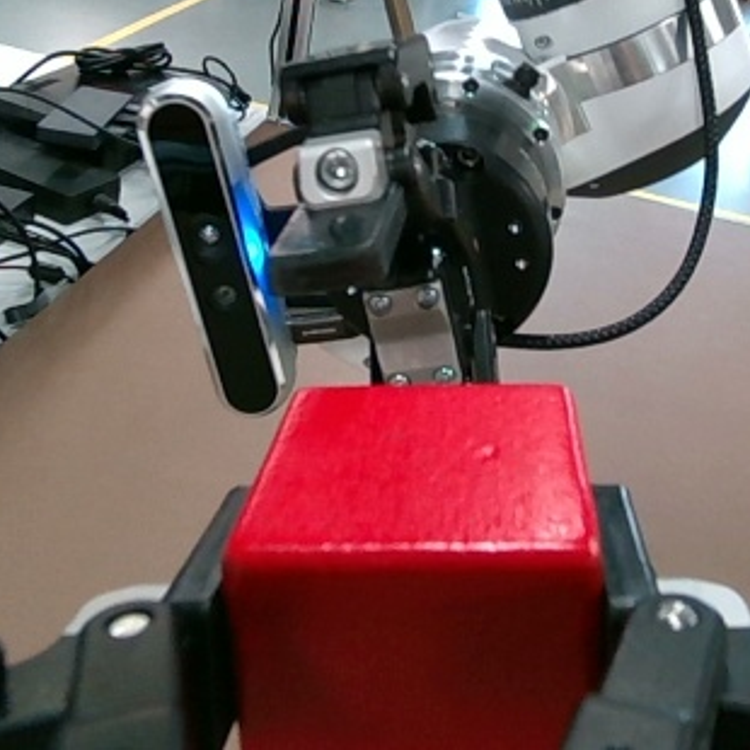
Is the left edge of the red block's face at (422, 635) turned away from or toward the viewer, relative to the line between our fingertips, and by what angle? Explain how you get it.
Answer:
Normal (right, down, forward): (-0.12, 0.37, -0.92)
Line between the fingertips: (0.99, -0.01, -0.13)
Result: 0°
